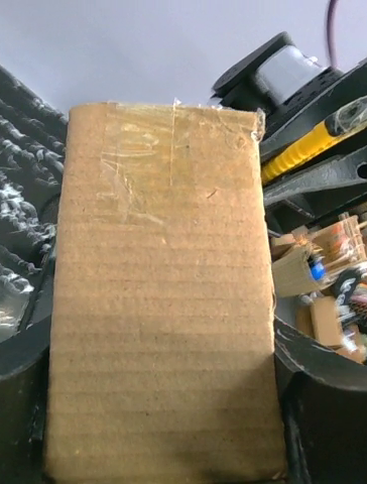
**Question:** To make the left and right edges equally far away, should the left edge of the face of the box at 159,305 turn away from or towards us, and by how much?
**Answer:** turn it 3 deg away from us

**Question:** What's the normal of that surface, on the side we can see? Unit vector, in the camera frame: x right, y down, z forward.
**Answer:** (0.11, -0.29, -0.95)

